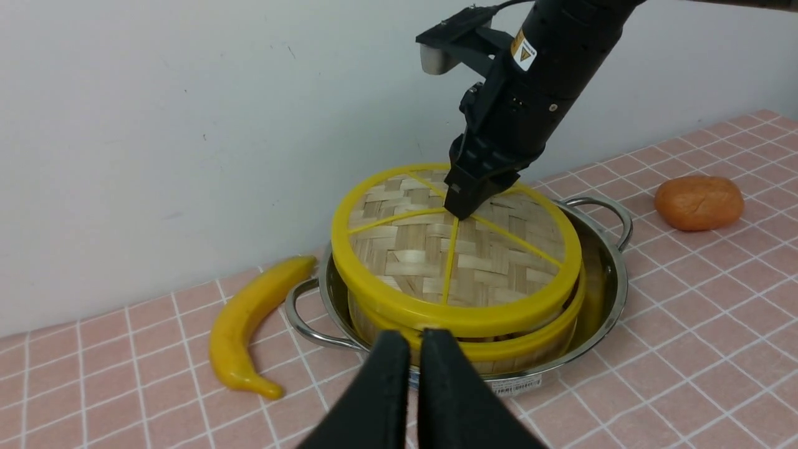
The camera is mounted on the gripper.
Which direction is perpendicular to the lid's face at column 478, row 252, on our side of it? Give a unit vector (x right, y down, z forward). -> [0.02, -0.75, -0.66]
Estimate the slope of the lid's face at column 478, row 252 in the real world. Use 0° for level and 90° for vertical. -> 8°
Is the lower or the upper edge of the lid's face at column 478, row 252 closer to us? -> lower
